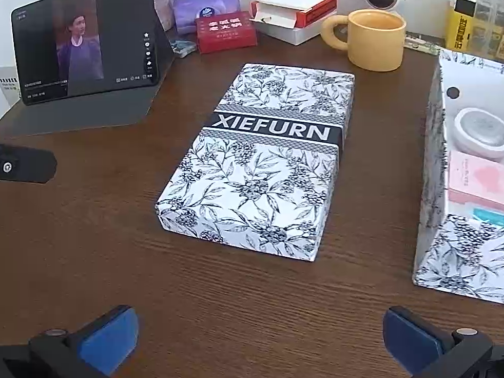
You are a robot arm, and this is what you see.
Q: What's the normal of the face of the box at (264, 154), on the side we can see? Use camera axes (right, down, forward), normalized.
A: (-0.11, -0.68, -0.73)
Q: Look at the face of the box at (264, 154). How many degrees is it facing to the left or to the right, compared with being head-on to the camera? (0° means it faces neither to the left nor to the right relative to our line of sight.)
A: left by 8°
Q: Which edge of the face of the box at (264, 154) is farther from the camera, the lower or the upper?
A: upper
